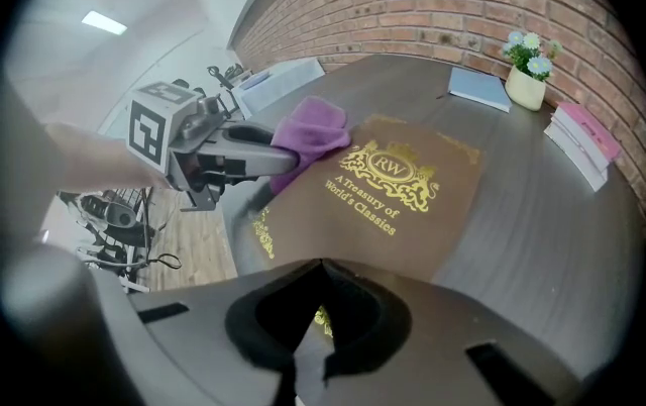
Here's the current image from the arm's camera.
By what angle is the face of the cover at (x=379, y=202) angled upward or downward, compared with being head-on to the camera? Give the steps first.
Normal (right, down, forward): [-0.28, -0.45, -0.85]
Result: 27° up.
